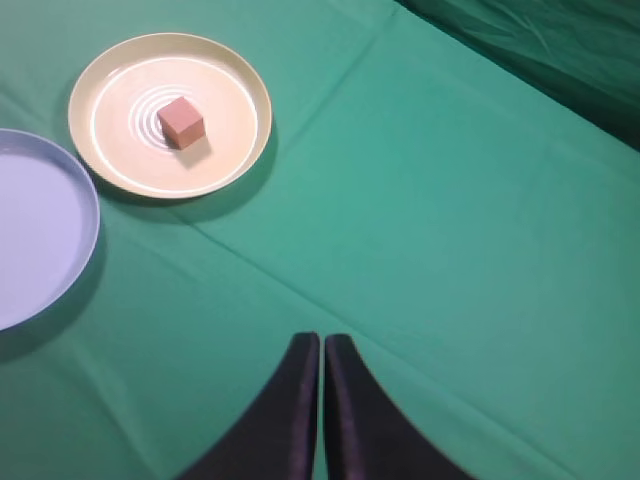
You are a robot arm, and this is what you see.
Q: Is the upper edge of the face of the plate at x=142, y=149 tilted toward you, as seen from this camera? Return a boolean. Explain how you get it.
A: Normal (right, down, forward): [0.12, -0.35, -0.93]
Result: false
